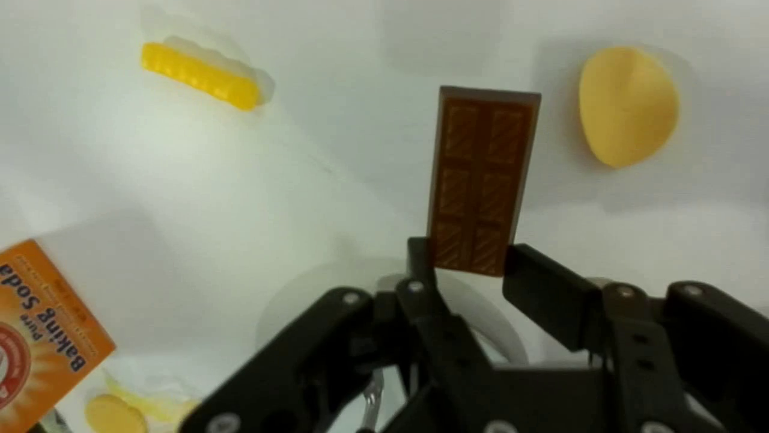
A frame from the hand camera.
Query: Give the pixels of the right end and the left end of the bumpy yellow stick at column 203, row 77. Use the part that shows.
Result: column 258, row 101 and column 142, row 50
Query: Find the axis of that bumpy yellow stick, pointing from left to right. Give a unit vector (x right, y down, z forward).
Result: (0.92, 0.39, 0.04)
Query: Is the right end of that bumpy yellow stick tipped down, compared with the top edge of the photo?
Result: yes
